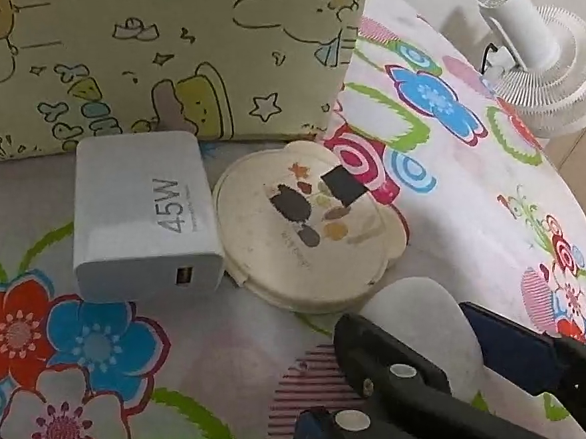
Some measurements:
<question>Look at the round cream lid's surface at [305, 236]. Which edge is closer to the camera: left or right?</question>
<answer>left</answer>
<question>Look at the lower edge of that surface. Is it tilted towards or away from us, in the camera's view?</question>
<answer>towards</answer>
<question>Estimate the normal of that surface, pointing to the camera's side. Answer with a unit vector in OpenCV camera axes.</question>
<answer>(0.28, -0.59, -0.76)</answer>
